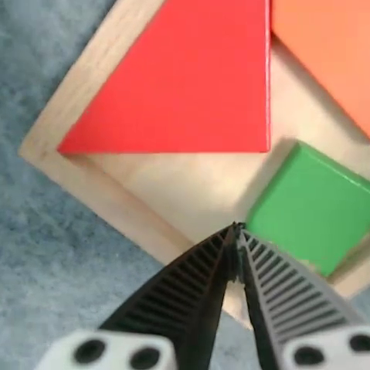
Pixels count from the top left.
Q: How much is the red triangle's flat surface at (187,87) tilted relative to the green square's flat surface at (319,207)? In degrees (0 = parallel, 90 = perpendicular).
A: 2°.
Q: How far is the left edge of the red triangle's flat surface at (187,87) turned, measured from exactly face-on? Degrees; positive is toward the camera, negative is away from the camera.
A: -14
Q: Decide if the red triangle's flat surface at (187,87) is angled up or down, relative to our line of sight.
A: Down.
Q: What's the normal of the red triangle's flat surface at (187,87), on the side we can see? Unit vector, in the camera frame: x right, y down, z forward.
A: [-0.24, 0.39, -0.89]
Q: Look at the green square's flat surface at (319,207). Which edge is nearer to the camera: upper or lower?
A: Upper.
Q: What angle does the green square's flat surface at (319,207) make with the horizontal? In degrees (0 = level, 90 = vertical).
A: 2°.
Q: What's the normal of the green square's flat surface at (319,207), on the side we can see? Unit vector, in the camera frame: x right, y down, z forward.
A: [-0.25, 0.43, -0.87]
